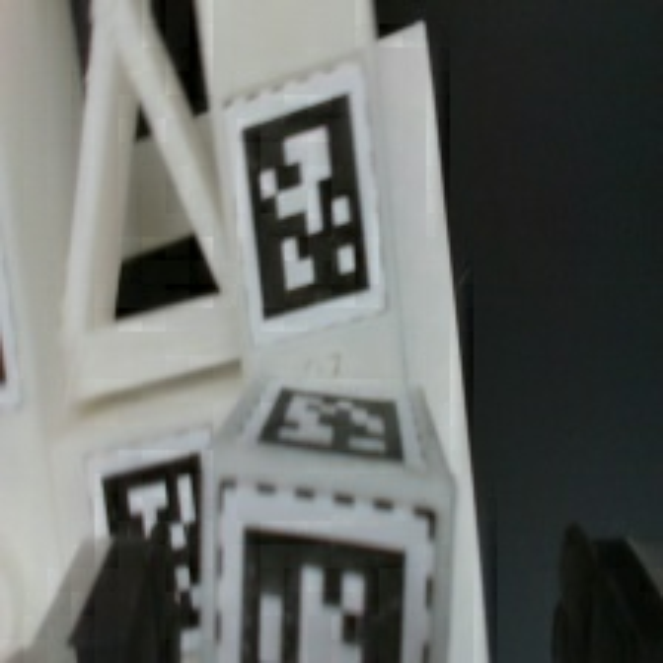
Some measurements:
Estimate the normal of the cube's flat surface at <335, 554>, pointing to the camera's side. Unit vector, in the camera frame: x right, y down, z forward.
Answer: (-0.06, 0.11, -0.99)
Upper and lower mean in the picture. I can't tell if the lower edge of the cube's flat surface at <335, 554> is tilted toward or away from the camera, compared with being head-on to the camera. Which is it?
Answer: away
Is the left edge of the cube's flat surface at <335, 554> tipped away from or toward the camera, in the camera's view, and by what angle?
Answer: away by 3°
